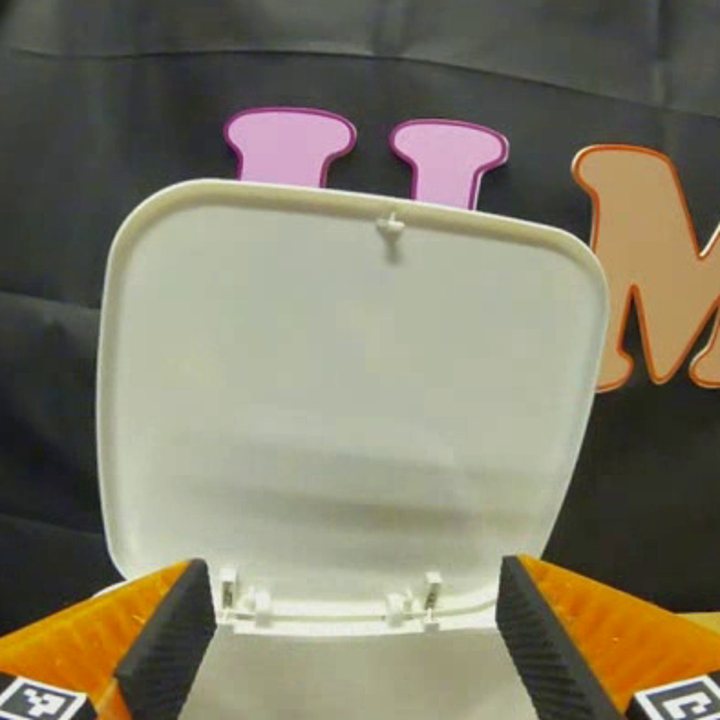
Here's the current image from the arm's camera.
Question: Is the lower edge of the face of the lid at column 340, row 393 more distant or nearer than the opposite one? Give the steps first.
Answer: Normal (right, down, forward): x=0.18, y=0.30, z=-0.94
Result: More distant.

